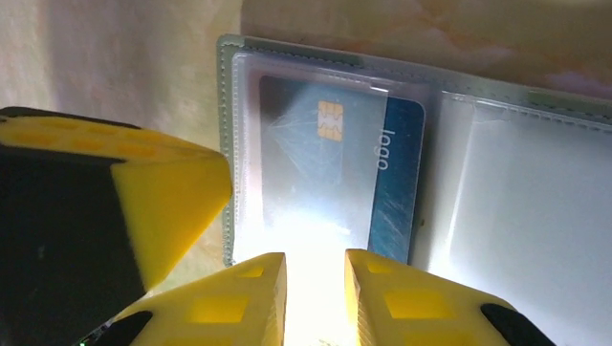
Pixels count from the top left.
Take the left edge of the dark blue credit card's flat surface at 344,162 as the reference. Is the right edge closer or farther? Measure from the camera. Closer
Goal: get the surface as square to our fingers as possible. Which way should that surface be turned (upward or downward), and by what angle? Turn it downward by 7 degrees
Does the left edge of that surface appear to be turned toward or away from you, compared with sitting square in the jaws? Away from me
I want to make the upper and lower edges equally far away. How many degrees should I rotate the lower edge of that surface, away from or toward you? Turn it toward me by 24 degrees
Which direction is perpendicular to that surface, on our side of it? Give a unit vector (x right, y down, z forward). x=-0.62, y=0.36, z=-0.70
